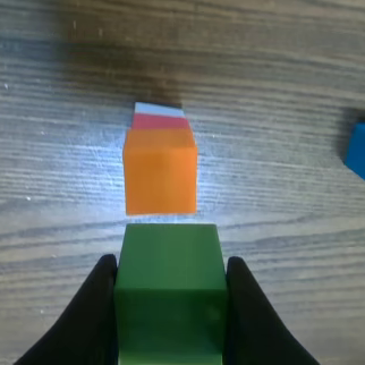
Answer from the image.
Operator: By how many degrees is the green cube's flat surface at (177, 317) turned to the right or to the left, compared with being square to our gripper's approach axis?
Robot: 1° to the right
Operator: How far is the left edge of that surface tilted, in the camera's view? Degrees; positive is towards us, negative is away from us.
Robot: 2
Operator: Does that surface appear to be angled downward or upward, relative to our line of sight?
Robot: Downward
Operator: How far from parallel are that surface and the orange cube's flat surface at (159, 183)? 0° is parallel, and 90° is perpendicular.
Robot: 2°
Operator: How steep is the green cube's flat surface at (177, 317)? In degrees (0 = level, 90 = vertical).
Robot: 7°
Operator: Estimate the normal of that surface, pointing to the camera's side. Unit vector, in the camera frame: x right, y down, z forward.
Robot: x=0.04, y=0.28, z=-0.96
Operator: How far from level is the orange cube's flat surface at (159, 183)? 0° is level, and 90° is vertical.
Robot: 5°
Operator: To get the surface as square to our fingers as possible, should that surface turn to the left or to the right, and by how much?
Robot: Turn it 1° to the left
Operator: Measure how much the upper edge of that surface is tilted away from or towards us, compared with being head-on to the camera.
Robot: 19° towards us
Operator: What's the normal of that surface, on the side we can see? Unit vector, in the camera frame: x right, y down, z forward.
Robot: x=0.05, y=0.32, z=-0.95
